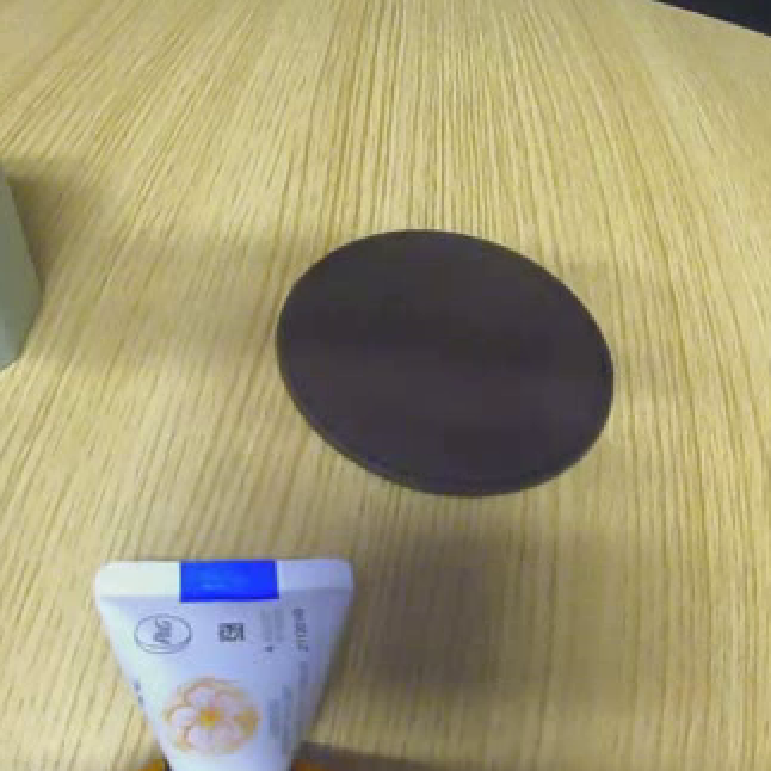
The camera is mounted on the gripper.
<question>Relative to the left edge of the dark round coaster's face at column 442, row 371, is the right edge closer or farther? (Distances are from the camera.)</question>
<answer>Farther.</answer>
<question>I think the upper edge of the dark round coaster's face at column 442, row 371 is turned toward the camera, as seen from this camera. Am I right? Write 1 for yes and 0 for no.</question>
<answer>0</answer>
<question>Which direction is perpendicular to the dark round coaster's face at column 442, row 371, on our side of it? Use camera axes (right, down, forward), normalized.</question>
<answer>[0.14, -0.55, -0.82]</answer>
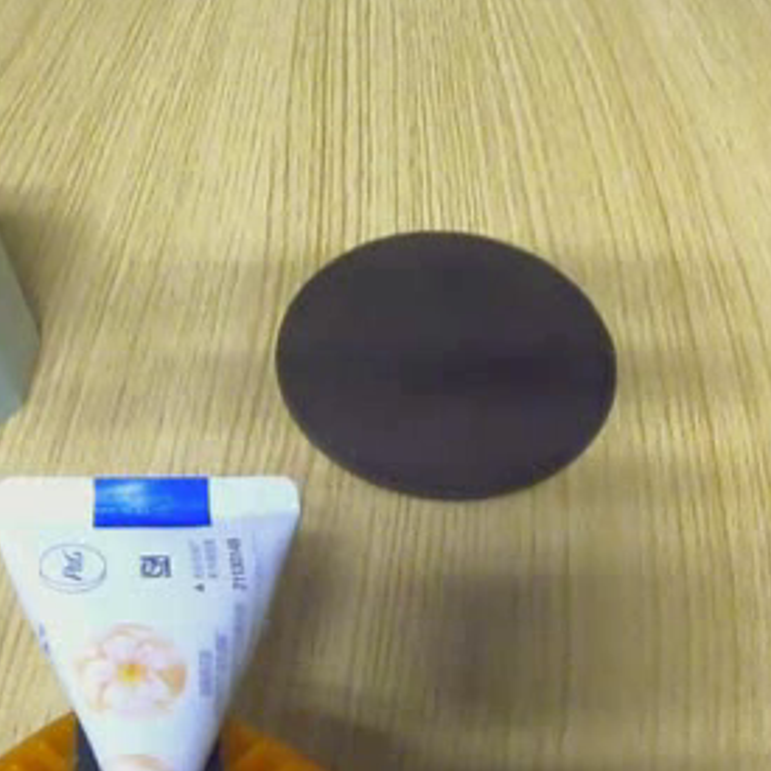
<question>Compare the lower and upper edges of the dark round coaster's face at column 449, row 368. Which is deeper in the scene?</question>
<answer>The upper edge.</answer>
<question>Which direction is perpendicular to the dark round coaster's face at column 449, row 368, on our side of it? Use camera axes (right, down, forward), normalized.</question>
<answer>[0.03, -0.54, -0.84]</answer>
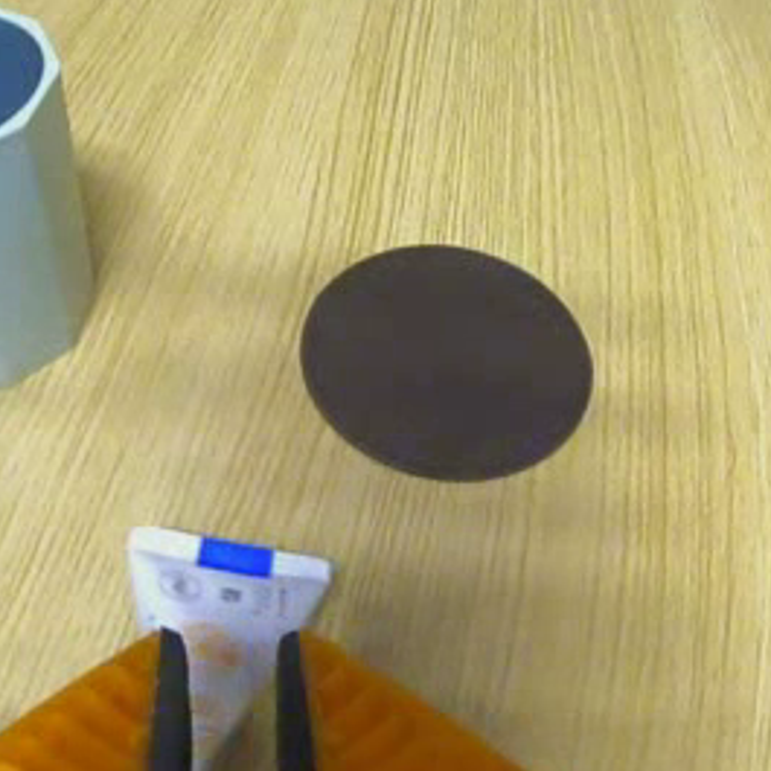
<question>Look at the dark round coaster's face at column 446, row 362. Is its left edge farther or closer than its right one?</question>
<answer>Closer.</answer>
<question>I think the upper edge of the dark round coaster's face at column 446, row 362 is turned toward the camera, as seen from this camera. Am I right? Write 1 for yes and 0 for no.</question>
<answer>0</answer>
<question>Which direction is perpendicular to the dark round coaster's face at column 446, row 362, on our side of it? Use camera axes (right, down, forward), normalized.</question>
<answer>[0.13, -0.49, -0.86]</answer>
